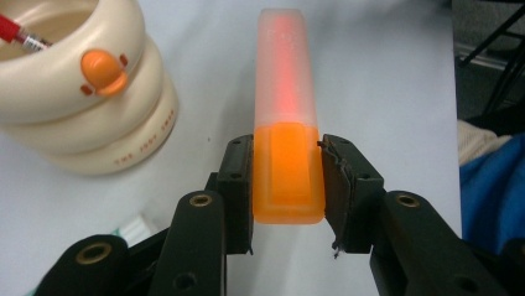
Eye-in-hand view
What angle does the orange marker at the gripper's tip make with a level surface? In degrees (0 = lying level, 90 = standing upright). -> 1 degree
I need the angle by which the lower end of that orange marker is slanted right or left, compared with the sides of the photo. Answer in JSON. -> {"direction": "right", "degrees": 2}
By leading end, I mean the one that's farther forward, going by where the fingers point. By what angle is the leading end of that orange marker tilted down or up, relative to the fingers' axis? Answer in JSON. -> {"direction": "up", "degrees": 46}
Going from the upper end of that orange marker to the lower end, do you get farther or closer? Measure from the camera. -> closer
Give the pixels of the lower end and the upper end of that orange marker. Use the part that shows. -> x=289, y=224 and x=280, y=8
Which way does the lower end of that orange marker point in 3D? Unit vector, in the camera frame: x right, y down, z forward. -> (0.00, 0.89, -0.46)
